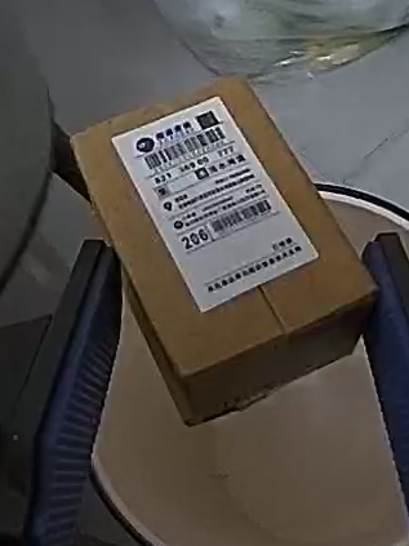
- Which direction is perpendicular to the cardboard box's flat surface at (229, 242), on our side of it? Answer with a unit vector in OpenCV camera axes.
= x=-0.06, y=-0.40, z=-0.92
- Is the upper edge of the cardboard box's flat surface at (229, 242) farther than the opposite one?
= Yes
